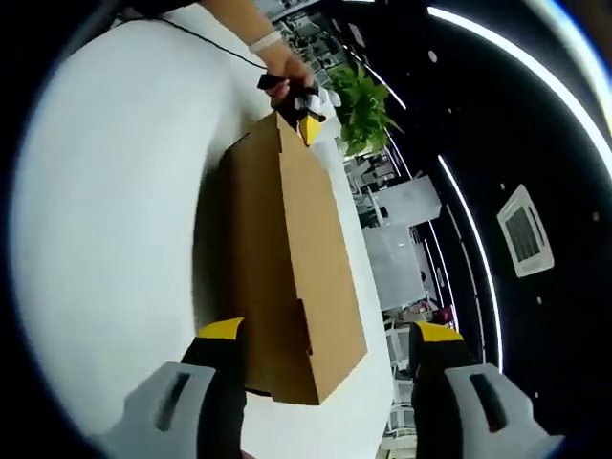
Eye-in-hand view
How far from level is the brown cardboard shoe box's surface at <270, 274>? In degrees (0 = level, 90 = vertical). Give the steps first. Normal (right, down, forward): (-0.48, -0.32, -0.81)
Up: (0.84, -0.34, -0.43)
Result: 87°
